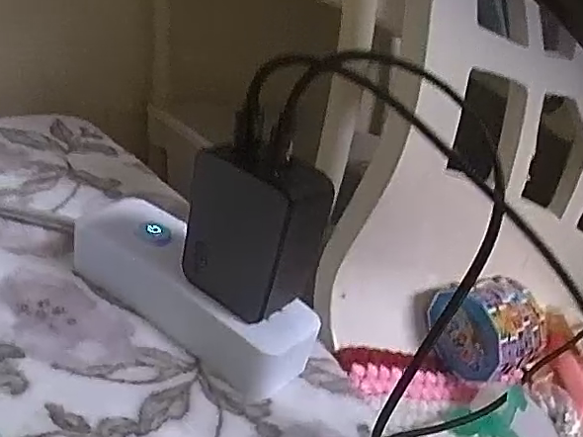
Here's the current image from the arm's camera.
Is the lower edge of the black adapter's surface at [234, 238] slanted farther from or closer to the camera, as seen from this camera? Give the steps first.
Normal (right, down, forward): (-0.46, 0.30, -0.84)
Result: Farther from the camera
